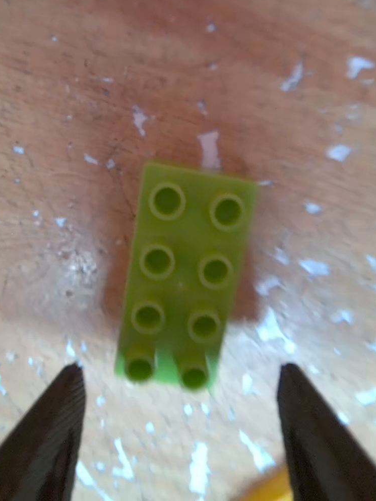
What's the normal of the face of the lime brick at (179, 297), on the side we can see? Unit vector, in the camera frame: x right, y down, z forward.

[0.05, 0.31, -0.95]

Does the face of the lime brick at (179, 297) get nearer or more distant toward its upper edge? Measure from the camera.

Nearer.

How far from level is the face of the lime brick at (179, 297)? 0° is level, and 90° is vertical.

5°.

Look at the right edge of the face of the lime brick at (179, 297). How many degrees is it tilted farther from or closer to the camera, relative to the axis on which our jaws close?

1° farther.

